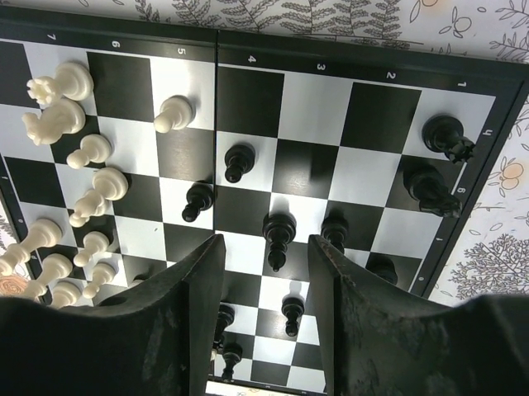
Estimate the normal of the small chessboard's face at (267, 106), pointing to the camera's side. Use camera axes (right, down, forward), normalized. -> (-0.12, 0.49, -0.86)
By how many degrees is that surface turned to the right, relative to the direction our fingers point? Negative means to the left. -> -7
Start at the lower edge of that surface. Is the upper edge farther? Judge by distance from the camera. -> no
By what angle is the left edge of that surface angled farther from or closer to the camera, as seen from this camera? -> 6° farther from the camera
